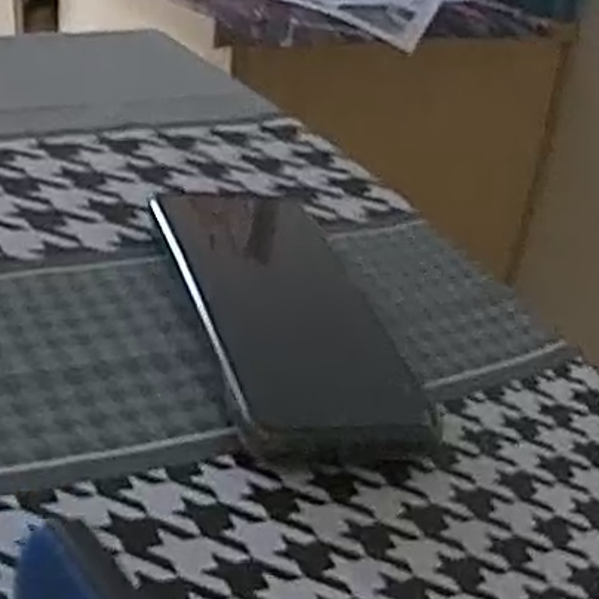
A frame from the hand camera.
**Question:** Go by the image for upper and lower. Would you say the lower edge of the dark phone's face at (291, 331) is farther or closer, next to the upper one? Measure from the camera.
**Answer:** closer

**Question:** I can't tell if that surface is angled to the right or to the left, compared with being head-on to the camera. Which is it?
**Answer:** right

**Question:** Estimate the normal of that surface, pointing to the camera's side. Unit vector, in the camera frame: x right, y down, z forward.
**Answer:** (0.23, -0.84, -0.49)

